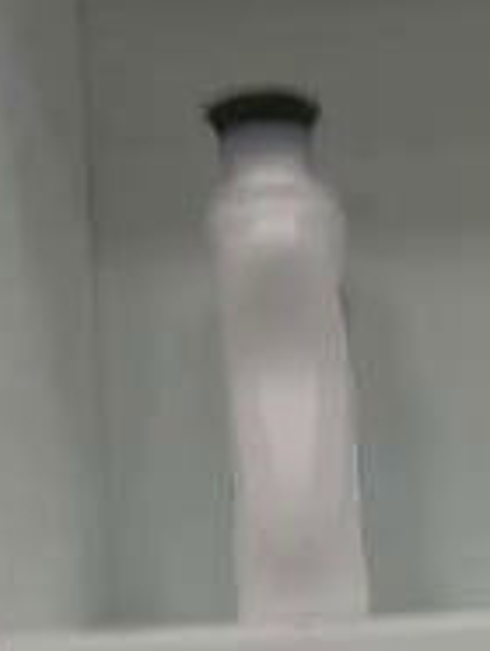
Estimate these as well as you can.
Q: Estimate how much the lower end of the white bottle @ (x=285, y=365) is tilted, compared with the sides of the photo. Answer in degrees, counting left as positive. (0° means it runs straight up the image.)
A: -4
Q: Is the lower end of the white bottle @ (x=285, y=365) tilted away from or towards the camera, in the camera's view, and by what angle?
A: 18° towards
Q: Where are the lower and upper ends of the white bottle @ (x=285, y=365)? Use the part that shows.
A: (x=305, y=620) and (x=264, y=92)
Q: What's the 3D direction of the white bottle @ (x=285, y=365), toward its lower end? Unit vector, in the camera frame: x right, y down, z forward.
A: x=0.05, y=0.94, z=-0.33
